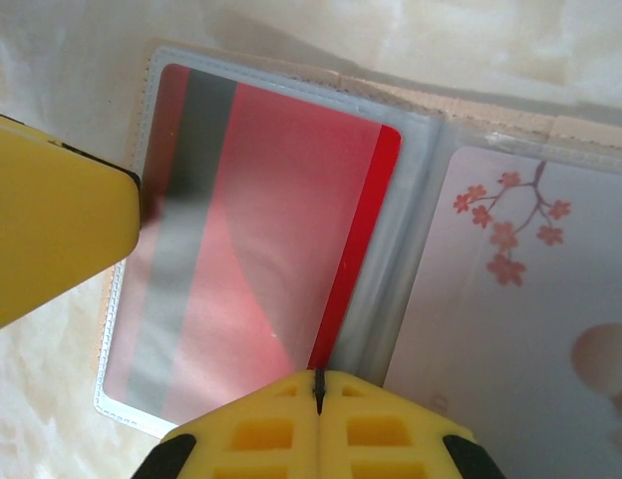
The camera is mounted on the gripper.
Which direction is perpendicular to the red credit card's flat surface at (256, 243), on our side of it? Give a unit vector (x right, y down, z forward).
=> [-0.38, 0.08, -0.92]
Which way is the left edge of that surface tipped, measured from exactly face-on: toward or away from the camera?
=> Away from the camera
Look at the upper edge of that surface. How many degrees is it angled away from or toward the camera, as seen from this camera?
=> 6 deg toward the camera
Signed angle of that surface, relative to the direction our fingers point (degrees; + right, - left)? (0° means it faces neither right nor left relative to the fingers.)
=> -23
